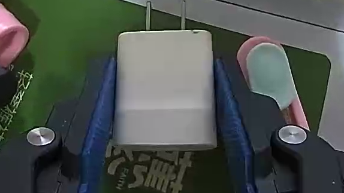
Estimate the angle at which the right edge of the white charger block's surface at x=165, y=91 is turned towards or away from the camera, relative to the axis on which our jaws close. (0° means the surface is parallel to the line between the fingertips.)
towards the camera by 6 degrees

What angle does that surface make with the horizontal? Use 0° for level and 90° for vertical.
3 degrees

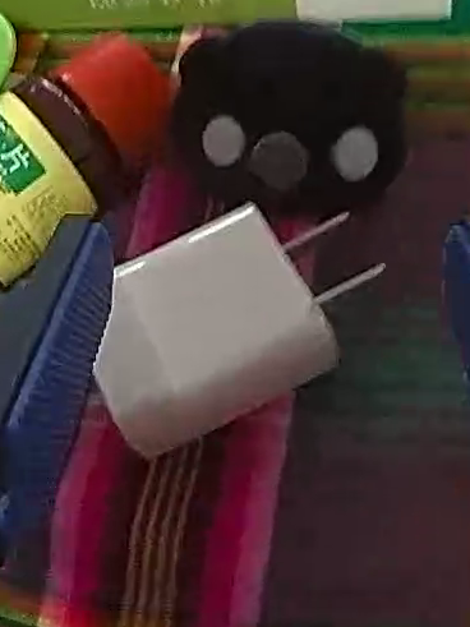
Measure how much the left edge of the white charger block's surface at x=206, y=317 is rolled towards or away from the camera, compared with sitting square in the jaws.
away from the camera by 5 degrees

